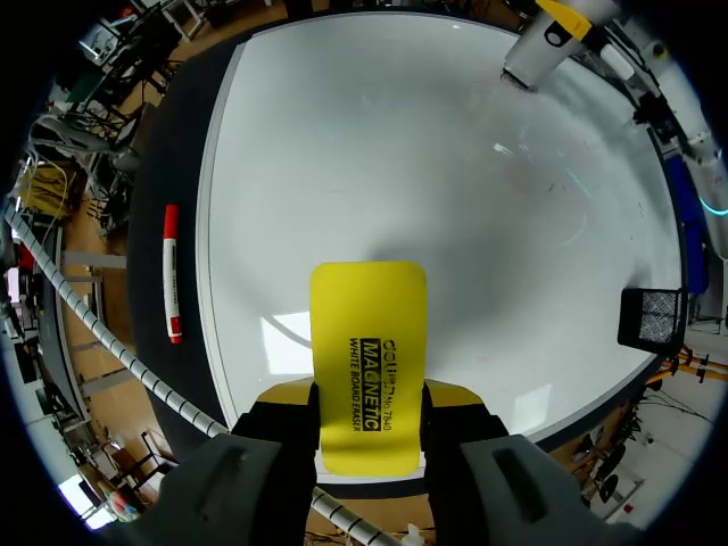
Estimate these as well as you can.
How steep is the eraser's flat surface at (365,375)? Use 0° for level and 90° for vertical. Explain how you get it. Normal (right, down, forward): (0.00, -0.08, -1.00)
Up: (-0.04, -0.03, -1.00)
Result: 4°.
